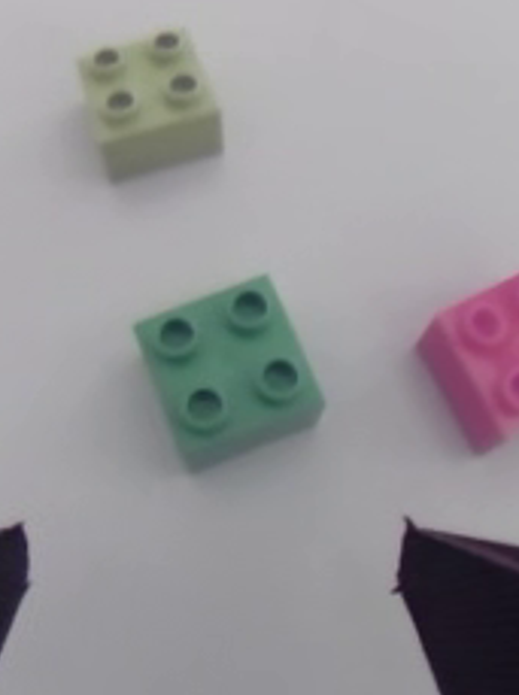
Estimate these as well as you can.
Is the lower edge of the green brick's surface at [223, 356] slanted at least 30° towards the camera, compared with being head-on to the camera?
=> no
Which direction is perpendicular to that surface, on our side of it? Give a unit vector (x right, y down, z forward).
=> [0.04, -0.29, -0.96]
